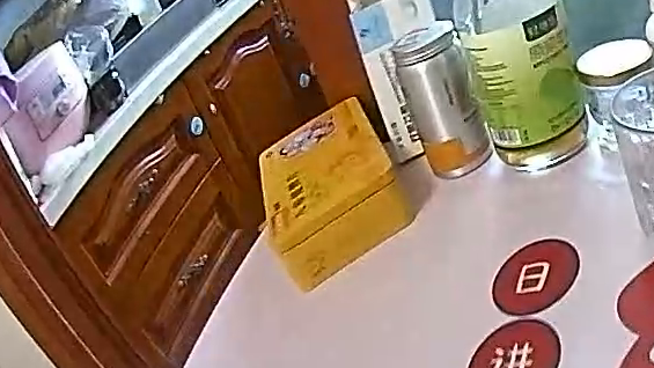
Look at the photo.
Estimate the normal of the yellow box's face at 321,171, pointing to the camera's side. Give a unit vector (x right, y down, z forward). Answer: x=-0.45, y=-0.78, z=-0.43
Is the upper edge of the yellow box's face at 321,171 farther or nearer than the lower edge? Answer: Farther
